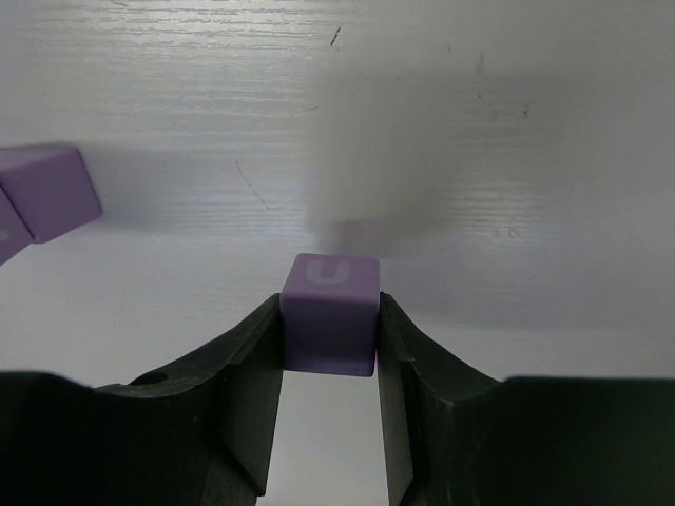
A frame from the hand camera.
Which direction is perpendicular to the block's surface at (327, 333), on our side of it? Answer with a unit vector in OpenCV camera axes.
x=-0.12, y=0.33, z=-0.94
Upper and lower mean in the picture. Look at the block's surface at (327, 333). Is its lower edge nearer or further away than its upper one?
Further away
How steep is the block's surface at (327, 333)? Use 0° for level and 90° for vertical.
13 degrees
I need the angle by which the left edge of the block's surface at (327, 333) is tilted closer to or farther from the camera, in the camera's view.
Farther from the camera by 9 degrees
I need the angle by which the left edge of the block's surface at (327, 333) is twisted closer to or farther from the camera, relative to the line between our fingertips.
Farther from the camera by 5 degrees
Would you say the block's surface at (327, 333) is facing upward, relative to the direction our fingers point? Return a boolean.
True
